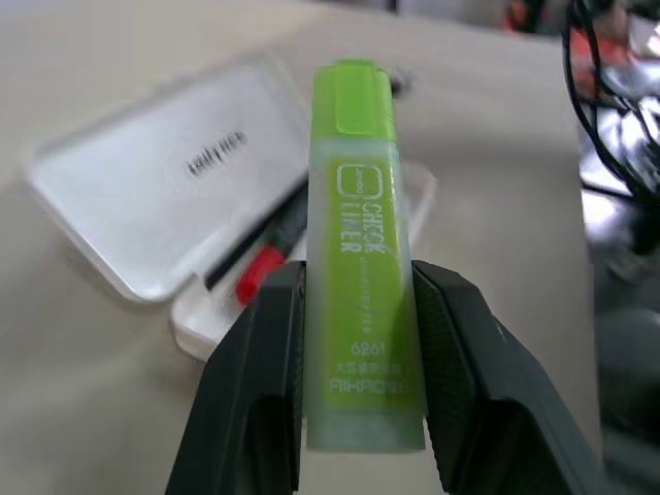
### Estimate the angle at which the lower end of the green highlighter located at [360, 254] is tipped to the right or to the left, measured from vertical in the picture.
2 degrees to the right.

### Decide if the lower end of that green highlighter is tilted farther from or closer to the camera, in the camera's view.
Closer to the camera.

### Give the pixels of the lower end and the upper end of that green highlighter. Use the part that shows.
[366, 451] and [354, 60]

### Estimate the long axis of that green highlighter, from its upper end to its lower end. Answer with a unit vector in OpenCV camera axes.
[-0.01, 0.86, -0.51]

